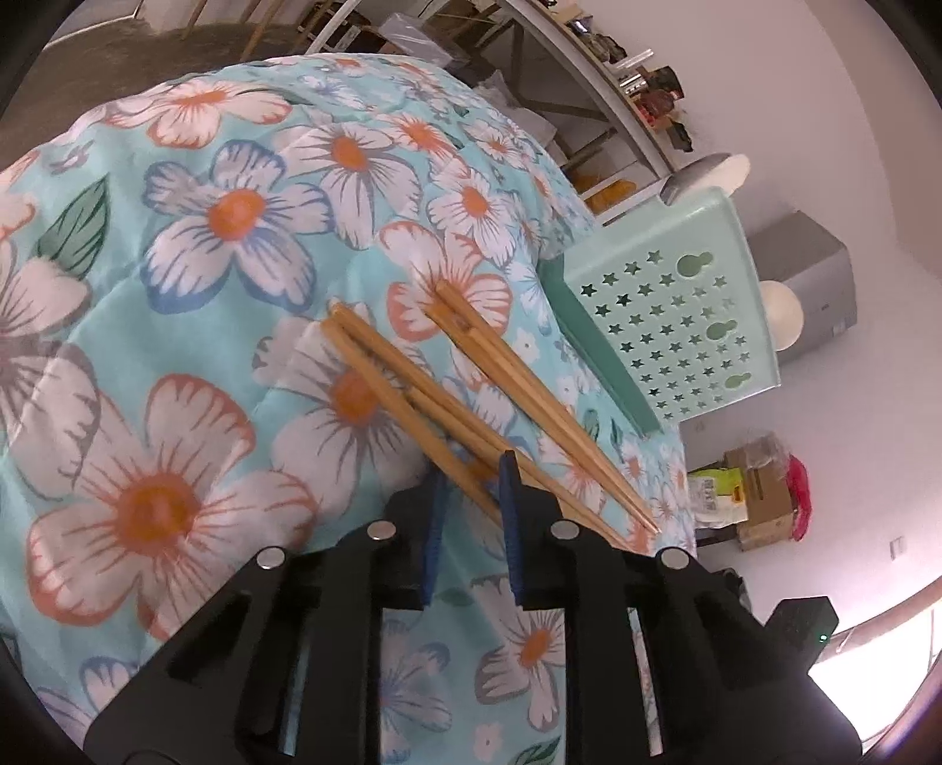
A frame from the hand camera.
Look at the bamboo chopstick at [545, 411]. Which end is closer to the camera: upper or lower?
Upper
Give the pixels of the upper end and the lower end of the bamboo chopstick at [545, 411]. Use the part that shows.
[429, 292] and [658, 531]
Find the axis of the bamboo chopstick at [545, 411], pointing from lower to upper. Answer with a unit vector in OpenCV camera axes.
[-0.66, -0.61, -0.44]
